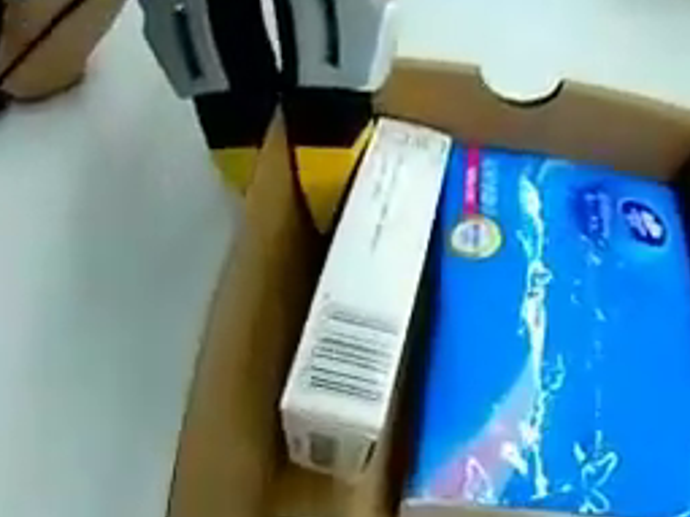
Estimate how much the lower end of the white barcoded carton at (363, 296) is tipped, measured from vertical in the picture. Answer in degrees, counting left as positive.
16
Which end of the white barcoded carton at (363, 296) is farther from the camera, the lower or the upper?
Upper
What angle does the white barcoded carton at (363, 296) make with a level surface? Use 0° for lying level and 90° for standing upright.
1 degree
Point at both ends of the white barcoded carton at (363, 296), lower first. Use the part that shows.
(314, 470) and (414, 125)
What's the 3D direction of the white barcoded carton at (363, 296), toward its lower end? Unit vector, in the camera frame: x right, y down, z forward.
(-0.25, 0.79, -0.56)
